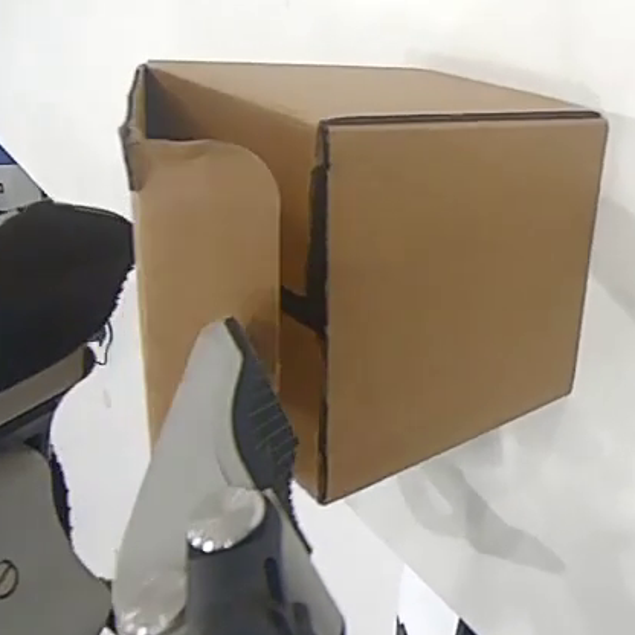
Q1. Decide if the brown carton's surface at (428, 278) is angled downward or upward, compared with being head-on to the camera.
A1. Down

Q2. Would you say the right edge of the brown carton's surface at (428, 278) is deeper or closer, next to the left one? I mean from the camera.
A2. Deeper

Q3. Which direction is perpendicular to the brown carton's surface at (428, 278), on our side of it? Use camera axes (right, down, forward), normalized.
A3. (0.50, 0.36, -0.79)

